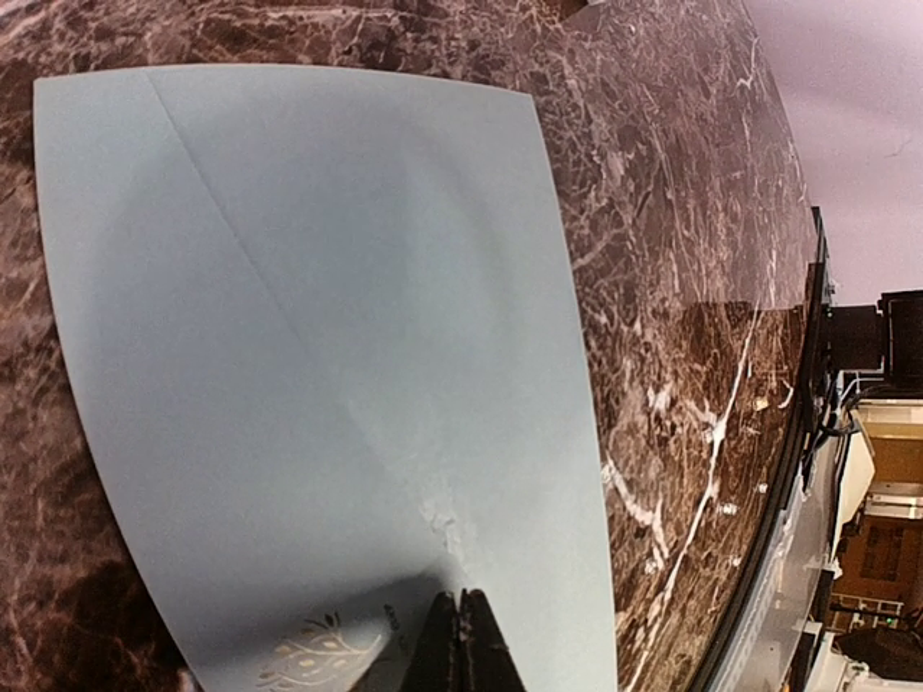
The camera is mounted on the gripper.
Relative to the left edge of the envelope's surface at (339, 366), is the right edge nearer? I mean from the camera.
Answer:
No.
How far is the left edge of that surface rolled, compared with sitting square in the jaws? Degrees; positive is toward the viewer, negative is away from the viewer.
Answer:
40
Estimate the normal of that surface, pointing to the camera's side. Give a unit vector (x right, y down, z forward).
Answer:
x=0.65, y=-0.02, z=-0.76
